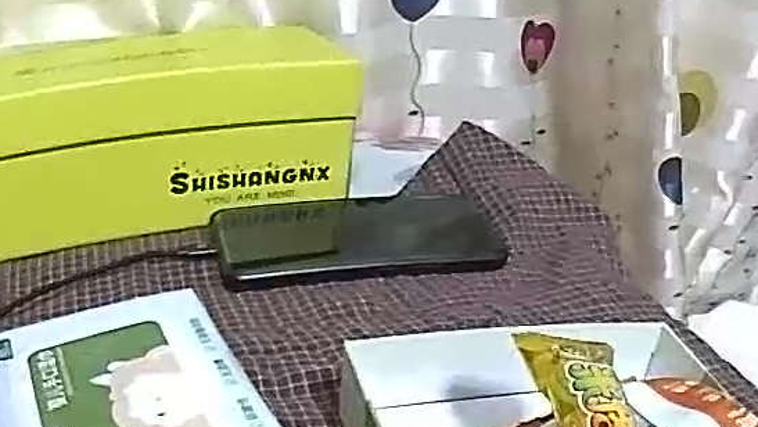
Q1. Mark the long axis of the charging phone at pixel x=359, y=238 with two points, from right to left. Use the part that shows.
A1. x=507, y=228 and x=211, y=256

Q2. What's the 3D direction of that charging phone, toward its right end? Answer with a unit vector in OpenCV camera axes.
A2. (0.94, -0.06, 0.35)

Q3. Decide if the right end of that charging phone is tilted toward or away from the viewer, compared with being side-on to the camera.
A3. Away.

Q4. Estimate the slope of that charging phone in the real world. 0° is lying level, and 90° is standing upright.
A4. 0°.

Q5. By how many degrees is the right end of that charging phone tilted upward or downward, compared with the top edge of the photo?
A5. Up by 5°.

